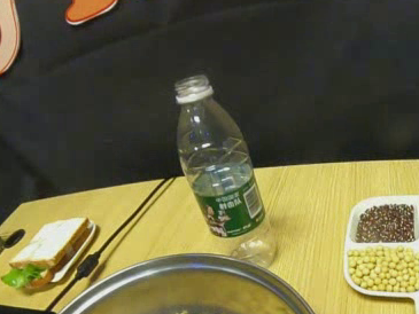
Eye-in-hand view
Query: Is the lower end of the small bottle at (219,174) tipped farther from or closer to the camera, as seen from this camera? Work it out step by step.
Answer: Ends: lower (258,269); upper (185,78)
Axis, upper to lower (right, down, forward): (0.32, 0.92, 0.23)
Result: Farther from the camera.
